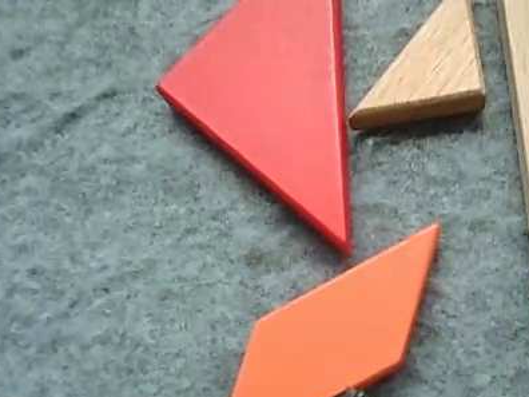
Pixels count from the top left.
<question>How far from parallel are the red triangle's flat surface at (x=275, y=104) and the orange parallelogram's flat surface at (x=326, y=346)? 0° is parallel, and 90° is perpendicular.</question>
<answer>1 degree.</answer>
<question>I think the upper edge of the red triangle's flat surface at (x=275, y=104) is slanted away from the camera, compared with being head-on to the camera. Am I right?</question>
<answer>Yes.</answer>
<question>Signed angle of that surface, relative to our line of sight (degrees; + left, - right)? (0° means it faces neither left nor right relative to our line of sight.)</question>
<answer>17</answer>
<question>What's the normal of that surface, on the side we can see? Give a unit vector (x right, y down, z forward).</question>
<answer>(-0.28, -0.40, -0.87)</answer>
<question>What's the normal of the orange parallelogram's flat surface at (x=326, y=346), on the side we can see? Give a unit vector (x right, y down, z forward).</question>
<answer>(-0.29, -0.40, -0.87)</answer>
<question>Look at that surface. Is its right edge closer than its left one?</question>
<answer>Yes.</answer>
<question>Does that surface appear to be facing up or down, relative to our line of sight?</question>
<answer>Up.</answer>
